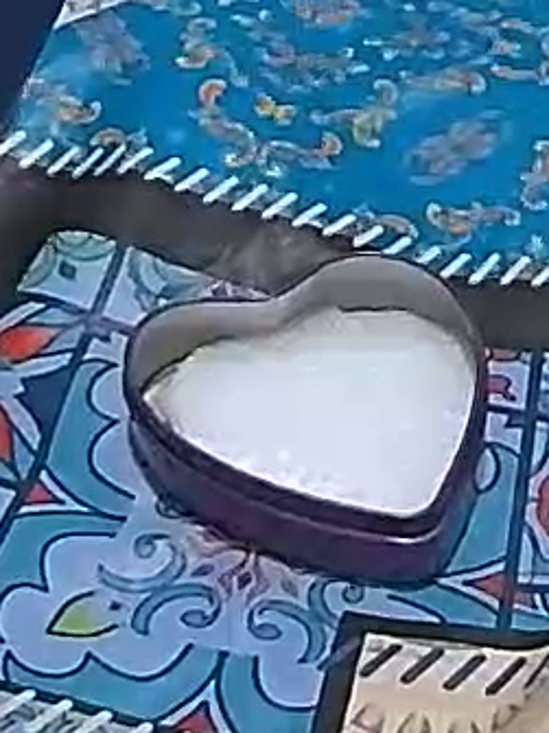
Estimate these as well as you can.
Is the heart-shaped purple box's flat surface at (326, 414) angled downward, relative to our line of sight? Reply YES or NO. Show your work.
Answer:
Normal (right, down, forward): x=-0.11, y=-0.66, z=-0.74
Result: NO
